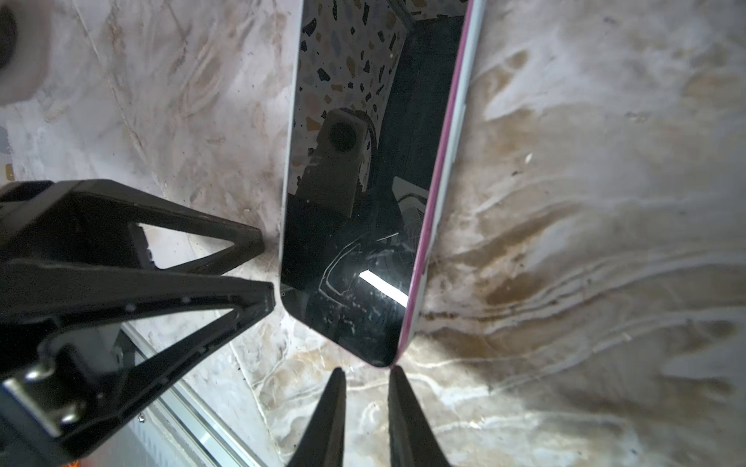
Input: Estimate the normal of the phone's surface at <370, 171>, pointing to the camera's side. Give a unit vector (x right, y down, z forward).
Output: [-0.33, 0.12, -0.93]
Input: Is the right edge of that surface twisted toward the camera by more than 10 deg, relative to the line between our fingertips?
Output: Yes.
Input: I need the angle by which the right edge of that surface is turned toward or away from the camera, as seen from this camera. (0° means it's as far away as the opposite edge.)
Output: Toward the camera by 20 deg.
